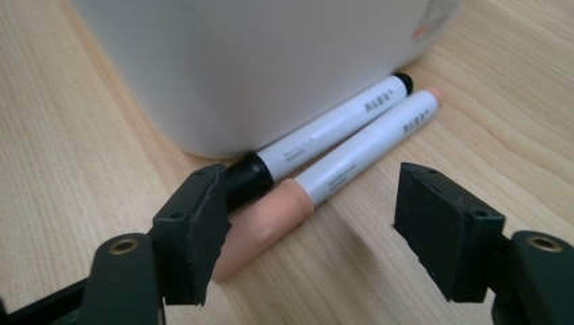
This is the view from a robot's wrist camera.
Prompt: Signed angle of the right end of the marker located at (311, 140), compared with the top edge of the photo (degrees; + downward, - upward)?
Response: -31

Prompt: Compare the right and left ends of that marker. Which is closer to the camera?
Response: the left end

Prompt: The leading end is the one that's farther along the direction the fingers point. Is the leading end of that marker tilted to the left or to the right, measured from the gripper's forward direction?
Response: to the right

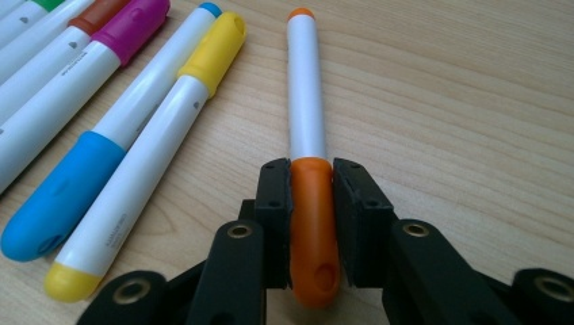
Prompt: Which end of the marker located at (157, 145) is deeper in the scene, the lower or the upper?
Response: the upper end

